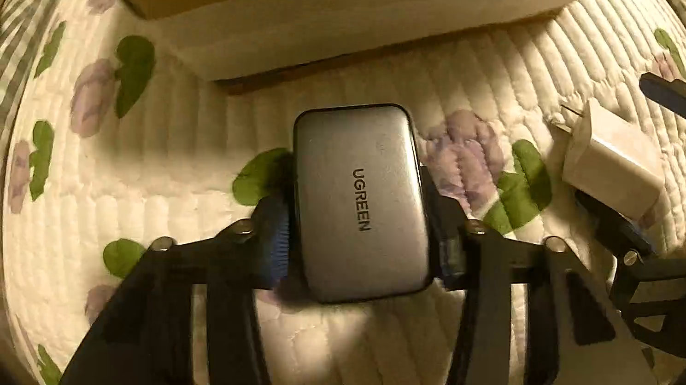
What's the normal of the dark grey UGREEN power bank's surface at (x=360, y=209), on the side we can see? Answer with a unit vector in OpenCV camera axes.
[-0.07, -0.19, -0.98]

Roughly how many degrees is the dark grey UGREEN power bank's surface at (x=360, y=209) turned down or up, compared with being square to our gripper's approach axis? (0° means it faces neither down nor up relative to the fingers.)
Up by 45°.

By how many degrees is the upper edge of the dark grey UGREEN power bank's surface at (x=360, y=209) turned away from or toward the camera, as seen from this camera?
Away from the camera by 8°.

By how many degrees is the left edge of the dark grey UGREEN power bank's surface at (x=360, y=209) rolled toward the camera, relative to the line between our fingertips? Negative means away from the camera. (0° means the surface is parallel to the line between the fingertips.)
-2

